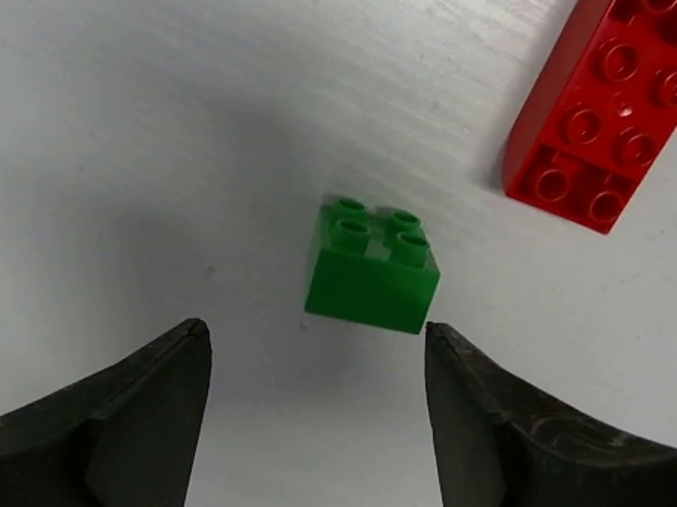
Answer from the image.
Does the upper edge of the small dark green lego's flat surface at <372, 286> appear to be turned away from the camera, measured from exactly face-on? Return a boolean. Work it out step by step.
Normal (right, down, forward): (0.04, 0.41, -0.91)
Result: False
